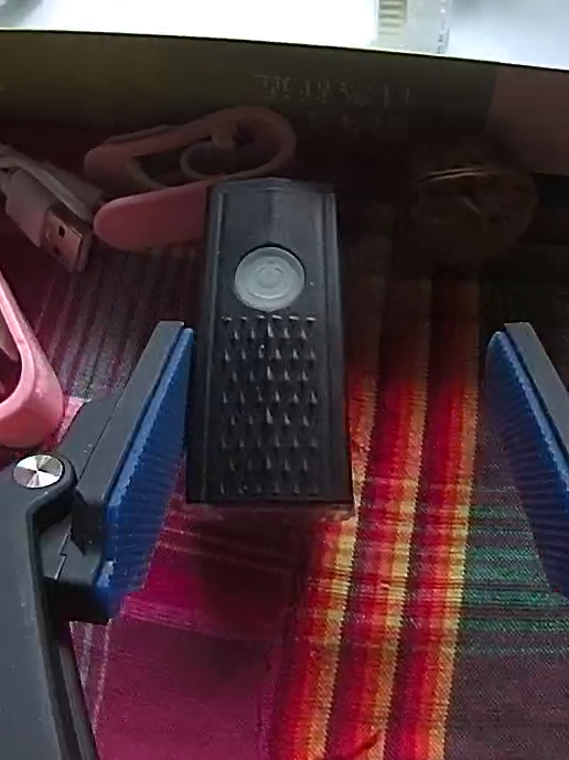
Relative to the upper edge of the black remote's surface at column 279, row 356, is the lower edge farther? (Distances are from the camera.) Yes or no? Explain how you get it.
Normal (right, down, forward): (-0.05, -0.31, -0.95)
Result: No
